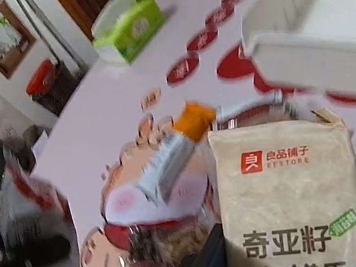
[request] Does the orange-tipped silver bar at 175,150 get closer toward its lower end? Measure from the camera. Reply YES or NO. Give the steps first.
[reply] Ends: lower 148,199; upper 204,102
Axis, upper to lower (right, down, forward): [-0.52, 0.83, -0.22]
Result: YES
